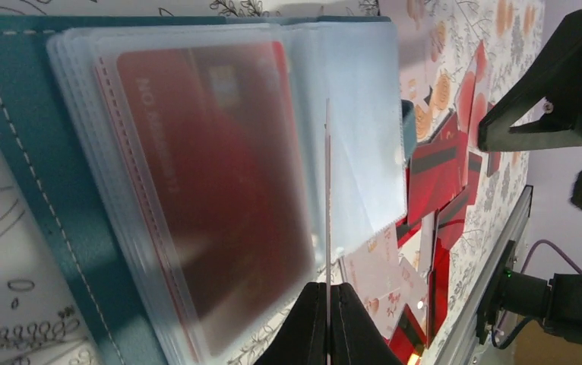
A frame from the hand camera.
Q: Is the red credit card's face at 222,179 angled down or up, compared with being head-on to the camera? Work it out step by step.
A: Normal (right, down, forward): [0.70, 0.15, -0.69]
Result: Down.
